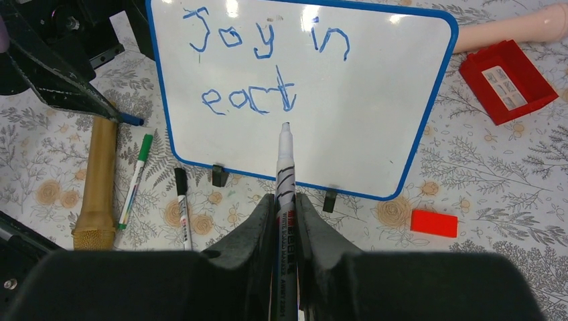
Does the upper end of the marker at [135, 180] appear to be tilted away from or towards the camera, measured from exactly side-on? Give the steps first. Ends: upper [149, 134]; lower [120, 230]
Axis, lower to upper (right, down, forward): x=0.15, y=-0.94, z=0.30
Result: away from the camera
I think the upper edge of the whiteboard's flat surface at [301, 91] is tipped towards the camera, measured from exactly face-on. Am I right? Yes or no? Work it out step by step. Normal (right, down, forward): x=-0.27, y=0.50, z=-0.82
Result: yes
